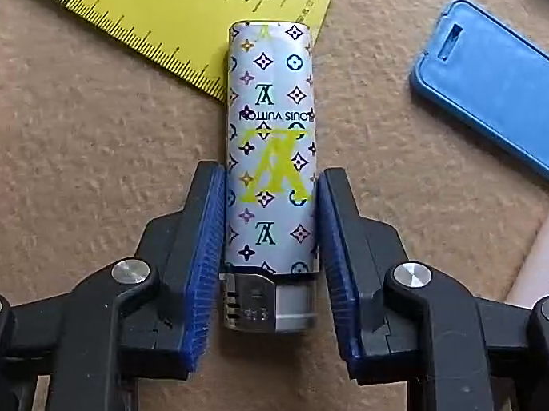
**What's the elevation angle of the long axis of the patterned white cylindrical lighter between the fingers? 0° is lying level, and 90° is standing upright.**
2 degrees

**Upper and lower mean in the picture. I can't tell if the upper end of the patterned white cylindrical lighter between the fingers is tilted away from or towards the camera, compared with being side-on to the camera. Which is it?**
away

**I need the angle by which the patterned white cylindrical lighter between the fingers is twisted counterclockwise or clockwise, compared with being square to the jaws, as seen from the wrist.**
clockwise by 1 degree

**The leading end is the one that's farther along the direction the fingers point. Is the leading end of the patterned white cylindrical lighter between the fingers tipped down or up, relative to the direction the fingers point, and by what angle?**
up by 49 degrees

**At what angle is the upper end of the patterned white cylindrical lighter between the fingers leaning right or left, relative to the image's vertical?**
right by 1 degree

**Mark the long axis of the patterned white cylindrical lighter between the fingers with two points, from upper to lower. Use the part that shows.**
(272, 21) and (269, 332)

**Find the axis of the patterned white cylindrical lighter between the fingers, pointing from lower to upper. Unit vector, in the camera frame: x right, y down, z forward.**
[0.01, -0.99, 0.13]

